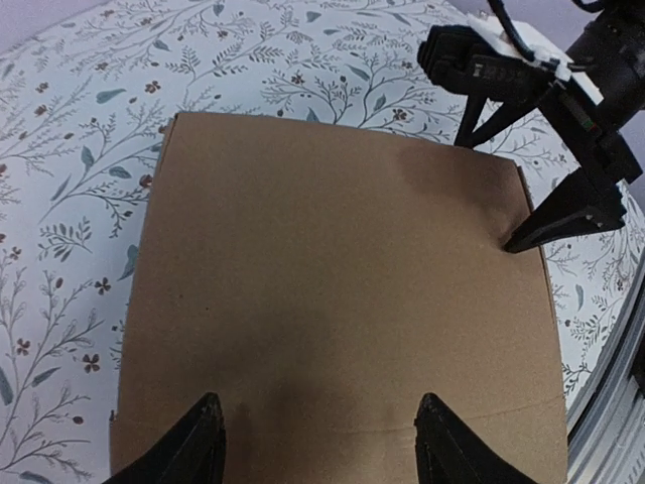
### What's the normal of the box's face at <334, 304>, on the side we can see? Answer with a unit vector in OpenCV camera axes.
[0.19, -0.41, -0.89]

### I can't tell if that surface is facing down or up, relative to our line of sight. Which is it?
Up

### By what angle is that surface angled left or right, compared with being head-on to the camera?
Right by 13°

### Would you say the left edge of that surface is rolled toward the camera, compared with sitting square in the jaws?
Yes

